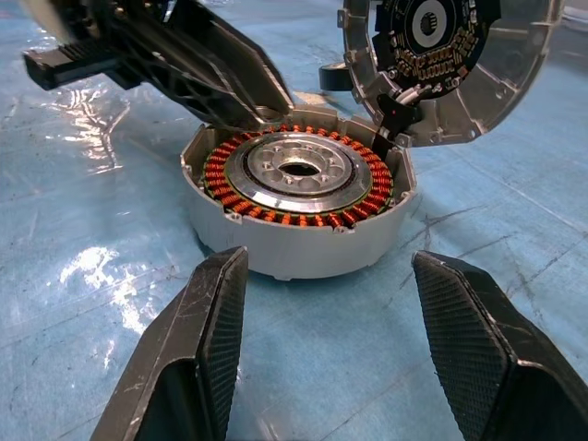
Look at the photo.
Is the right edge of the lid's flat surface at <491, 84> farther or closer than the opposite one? closer
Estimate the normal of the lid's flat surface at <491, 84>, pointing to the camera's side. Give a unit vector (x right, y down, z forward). [-0.91, 0.20, -0.36]
